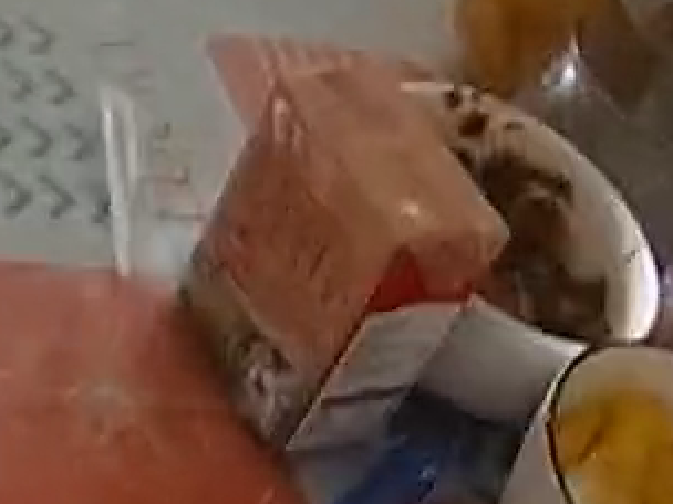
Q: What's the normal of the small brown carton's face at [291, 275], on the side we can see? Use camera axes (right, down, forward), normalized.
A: x=-0.74, y=0.10, z=-0.66
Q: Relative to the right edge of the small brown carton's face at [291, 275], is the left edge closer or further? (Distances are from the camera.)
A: Further.
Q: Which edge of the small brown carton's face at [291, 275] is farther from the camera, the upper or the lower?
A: The lower edge.
